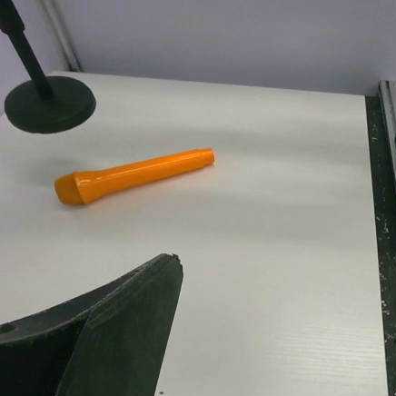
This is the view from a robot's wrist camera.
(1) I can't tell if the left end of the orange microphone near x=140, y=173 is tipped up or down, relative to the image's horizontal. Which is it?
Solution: down
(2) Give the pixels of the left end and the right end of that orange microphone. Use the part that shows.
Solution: x=57, y=194 and x=213, y=155
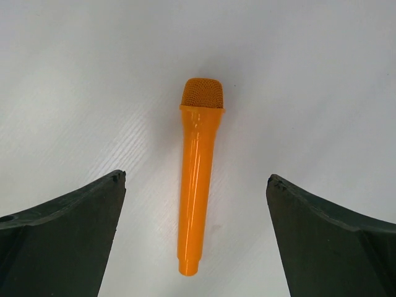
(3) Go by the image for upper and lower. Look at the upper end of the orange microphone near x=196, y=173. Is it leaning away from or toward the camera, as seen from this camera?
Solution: toward the camera
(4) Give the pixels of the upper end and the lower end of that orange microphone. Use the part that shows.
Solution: x=205, y=78 and x=186, y=275
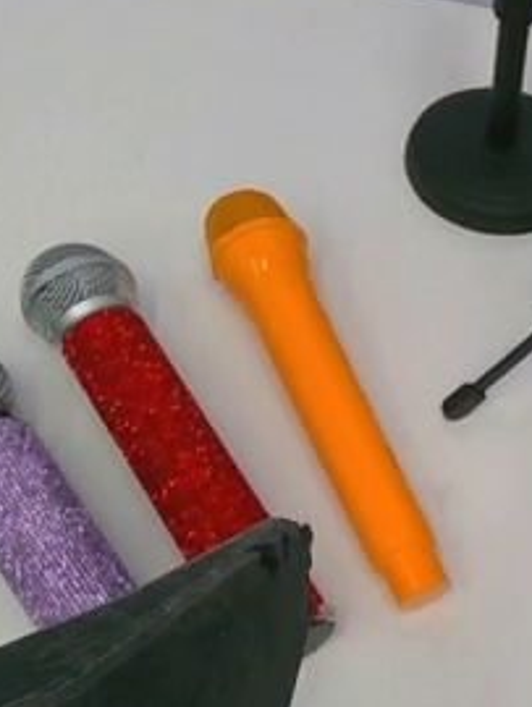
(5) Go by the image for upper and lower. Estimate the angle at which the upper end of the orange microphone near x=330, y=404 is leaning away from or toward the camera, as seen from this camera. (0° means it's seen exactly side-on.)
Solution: 29 deg away from the camera
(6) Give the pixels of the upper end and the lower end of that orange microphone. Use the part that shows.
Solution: x=229, y=195 and x=428, y=602
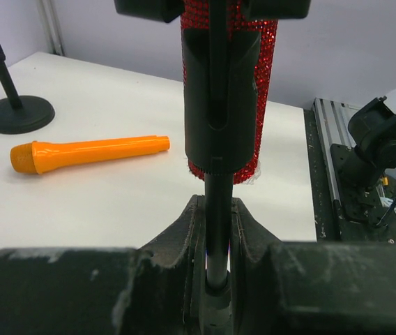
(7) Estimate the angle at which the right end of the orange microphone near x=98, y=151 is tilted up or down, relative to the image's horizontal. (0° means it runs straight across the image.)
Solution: 7 deg up
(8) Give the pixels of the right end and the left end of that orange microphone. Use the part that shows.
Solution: x=169, y=142 and x=11, y=161
